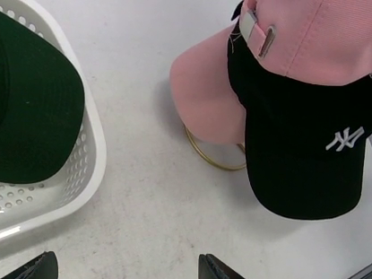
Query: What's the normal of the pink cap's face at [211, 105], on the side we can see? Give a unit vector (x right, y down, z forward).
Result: (-0.31, 0.31, -0.90)
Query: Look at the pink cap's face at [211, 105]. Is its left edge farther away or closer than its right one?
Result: Farther away.
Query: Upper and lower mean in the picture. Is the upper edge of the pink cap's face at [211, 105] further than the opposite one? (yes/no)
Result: No.
